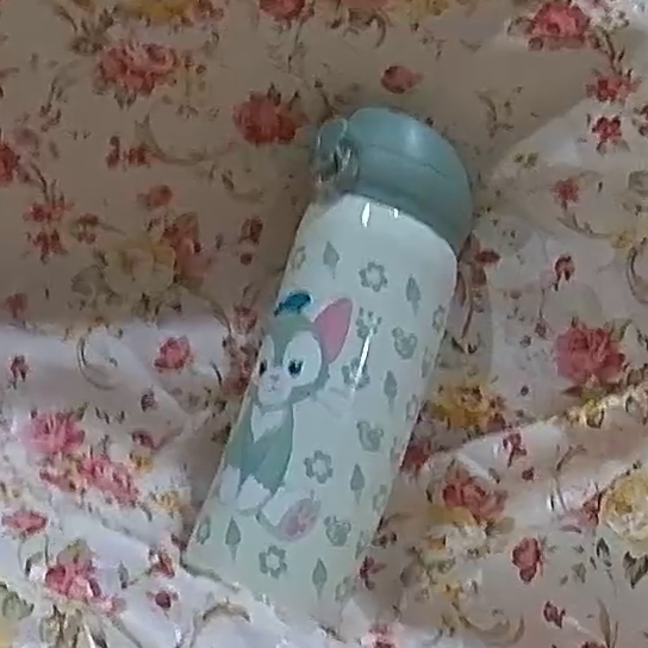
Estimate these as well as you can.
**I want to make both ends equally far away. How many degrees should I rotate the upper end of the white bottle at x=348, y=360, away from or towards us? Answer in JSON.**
{"turn": "towards", "degrees": 11}

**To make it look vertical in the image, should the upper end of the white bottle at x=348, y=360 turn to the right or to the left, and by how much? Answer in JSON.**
{"turn": "left", "degrees": 18}

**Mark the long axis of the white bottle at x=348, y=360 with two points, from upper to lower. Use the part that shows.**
x=416, y=117 and x=256, y=599

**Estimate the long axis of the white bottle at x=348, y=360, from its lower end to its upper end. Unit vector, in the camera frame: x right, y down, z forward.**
[0.35, -0.92, 0.20]

